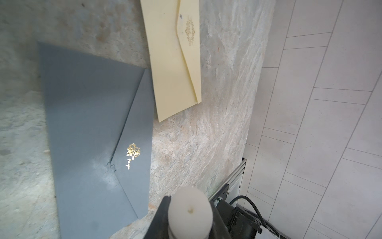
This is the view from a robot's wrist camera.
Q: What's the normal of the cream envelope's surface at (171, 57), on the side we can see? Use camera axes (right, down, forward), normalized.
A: x=0.76, y=0.23, z=-0.60
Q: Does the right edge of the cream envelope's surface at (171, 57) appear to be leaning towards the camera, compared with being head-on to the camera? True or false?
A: false
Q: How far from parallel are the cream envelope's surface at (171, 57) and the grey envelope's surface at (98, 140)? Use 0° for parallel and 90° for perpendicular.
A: 1 deg
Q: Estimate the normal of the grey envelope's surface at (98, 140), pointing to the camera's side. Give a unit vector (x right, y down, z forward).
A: x=0.75, y=0.22, z=-0.62
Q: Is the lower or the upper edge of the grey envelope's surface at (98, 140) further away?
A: lower
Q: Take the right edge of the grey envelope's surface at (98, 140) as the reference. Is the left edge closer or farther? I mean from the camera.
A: closer
